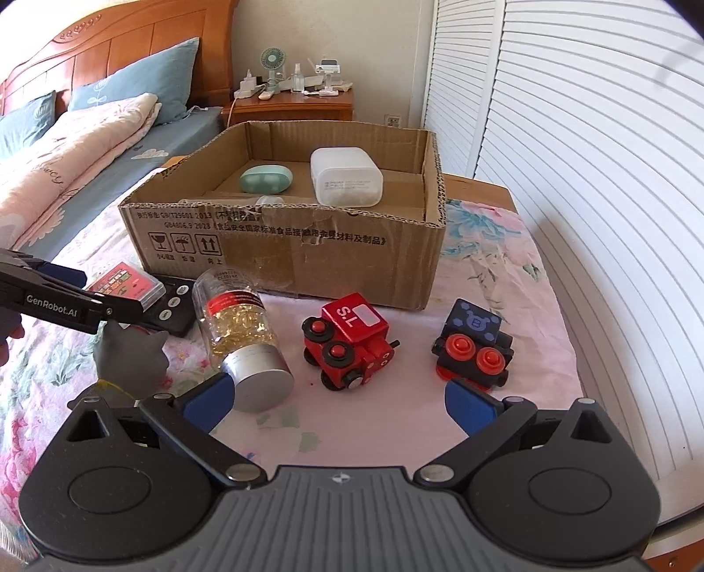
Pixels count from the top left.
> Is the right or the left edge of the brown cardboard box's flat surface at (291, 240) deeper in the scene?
the left edge
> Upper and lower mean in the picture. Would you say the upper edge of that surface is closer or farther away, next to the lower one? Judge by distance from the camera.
closer
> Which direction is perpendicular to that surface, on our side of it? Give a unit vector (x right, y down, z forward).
x=-0.16, y=0.66, z=-0.73
